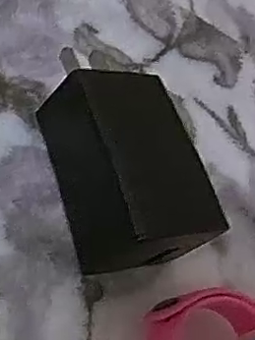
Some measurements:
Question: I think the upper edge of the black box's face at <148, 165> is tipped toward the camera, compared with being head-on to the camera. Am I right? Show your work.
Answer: Normal (right, down, forward): (0.58, -0.47, -0.66)
Result: no

